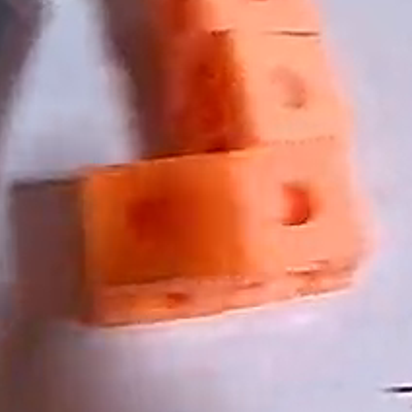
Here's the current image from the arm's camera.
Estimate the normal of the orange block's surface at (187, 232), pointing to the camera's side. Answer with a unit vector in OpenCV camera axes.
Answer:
(0.06, -0.28, -0.96)
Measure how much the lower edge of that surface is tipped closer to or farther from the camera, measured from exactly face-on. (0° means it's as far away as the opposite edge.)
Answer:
closer by 15 deg
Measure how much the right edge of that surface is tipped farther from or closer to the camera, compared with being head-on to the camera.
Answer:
farther by 3 deg
